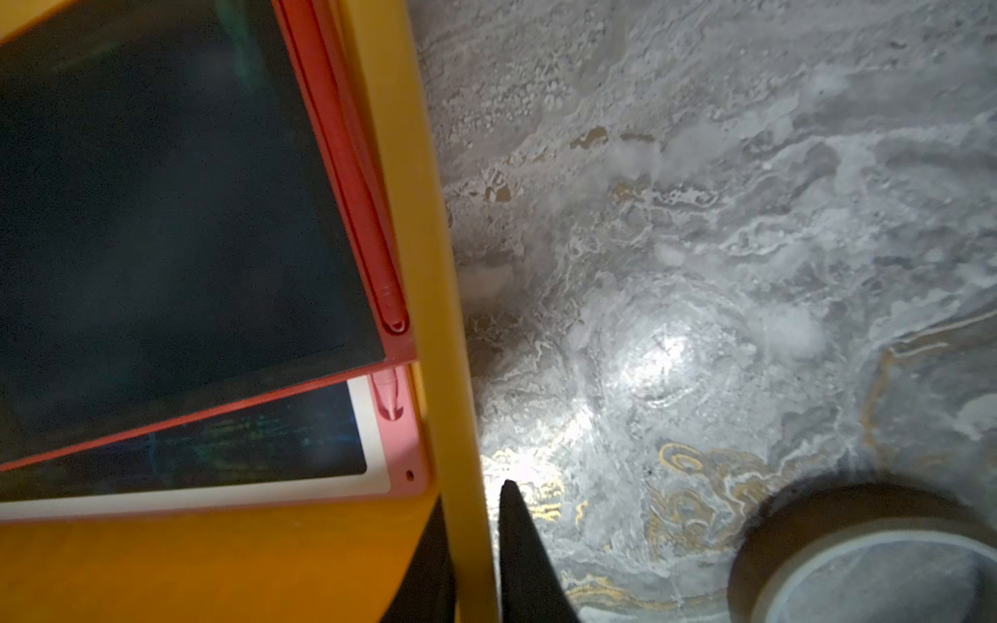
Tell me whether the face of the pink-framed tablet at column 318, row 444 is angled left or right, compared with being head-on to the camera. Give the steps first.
Normal (right, down, forward): (-0.15, 0.23, -0.96)
Result: Left
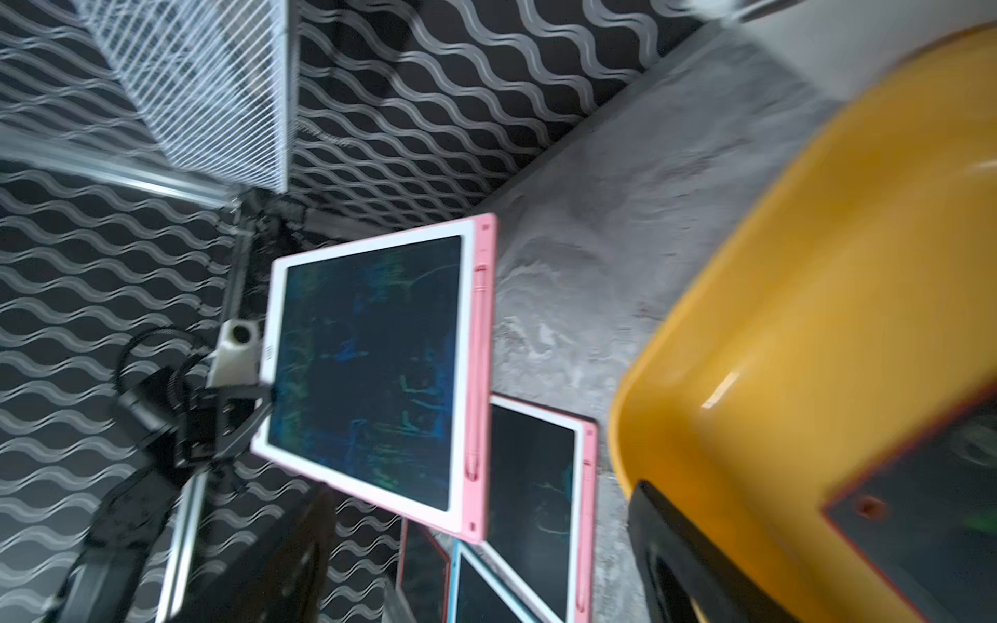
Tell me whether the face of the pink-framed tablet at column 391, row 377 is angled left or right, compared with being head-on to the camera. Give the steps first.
Normal (right, down, forward): (-0.54, -0.14, -0.83)
Result: Left
